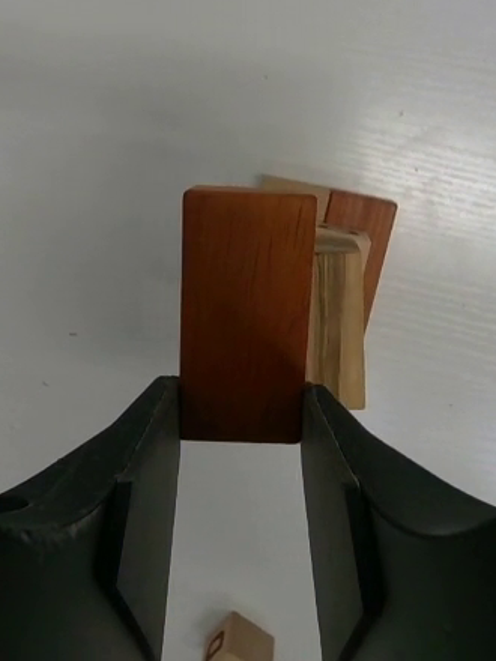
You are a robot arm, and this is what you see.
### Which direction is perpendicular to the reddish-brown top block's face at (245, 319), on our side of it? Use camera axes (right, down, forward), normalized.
x=-0.01, y=0.28, z=-0.96

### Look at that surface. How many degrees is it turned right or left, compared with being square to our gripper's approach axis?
1° left

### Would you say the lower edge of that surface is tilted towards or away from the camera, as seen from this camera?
away from the camera

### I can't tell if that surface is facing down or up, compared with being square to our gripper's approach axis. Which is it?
up

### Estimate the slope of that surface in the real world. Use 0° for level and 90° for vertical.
6°

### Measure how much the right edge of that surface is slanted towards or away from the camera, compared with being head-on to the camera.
1° towards the camera

